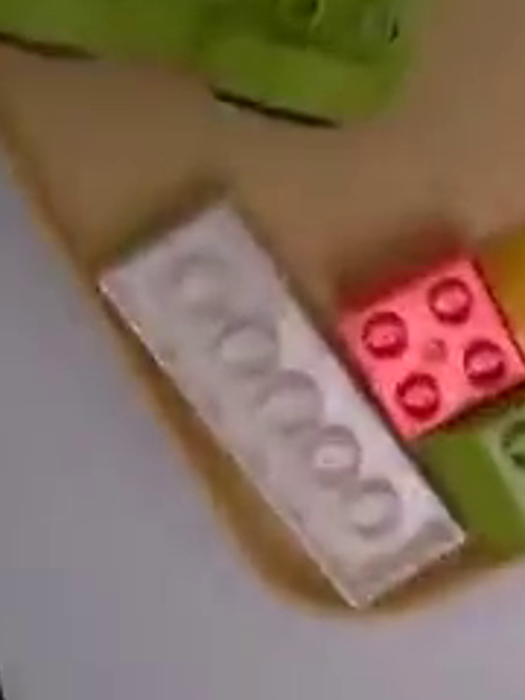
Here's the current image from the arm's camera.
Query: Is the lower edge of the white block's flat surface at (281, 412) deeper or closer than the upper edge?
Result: Deeper
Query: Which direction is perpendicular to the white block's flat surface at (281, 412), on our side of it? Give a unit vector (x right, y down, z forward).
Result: x=-0.11, y=0.35, z=-0.93
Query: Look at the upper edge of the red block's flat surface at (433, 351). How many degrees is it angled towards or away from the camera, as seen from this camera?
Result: Towards by 13 degrees
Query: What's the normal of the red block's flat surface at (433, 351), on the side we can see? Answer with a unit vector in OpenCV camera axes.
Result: x=-0.20, y=0.22, z=-0.96
